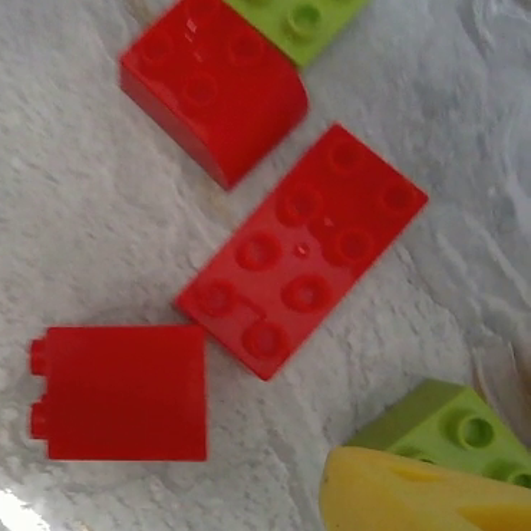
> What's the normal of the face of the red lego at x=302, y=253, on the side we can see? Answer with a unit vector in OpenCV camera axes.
[0.22, -0.07, -0.97]
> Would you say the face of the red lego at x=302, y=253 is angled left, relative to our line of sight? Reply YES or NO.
NO
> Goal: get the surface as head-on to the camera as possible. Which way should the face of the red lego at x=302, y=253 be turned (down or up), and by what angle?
Turn it down by 6°.
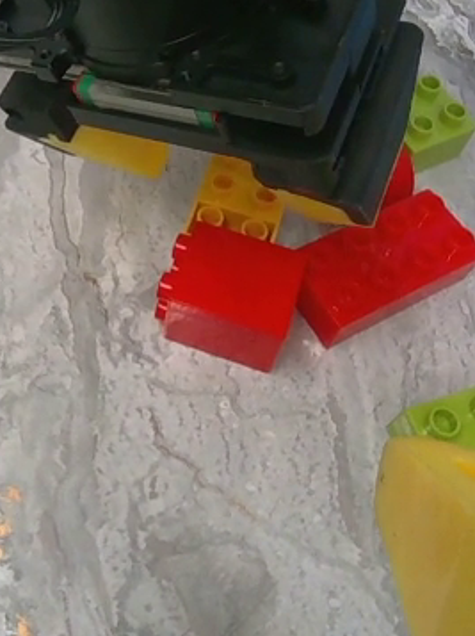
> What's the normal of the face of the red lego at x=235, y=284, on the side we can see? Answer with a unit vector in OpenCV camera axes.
[0.13, -0.39, -0.91]
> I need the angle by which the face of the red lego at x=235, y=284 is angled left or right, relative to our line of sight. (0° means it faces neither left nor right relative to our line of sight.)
Right by 8°.
